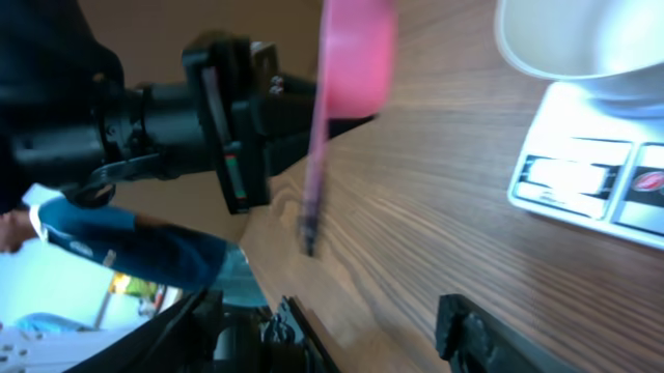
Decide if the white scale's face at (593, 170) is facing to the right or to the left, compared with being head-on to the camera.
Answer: to the left
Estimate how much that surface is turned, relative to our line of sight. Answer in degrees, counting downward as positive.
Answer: -16
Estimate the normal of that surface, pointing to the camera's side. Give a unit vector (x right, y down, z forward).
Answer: (-0.85, -0.22, -0.47)
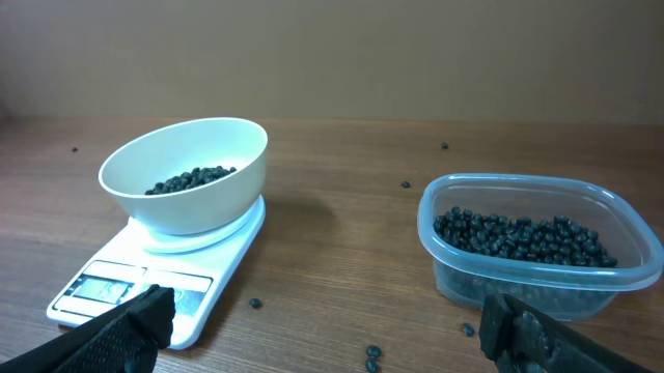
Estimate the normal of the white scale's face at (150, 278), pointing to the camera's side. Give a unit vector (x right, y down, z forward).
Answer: (-0.10, -0.76, -0.64)
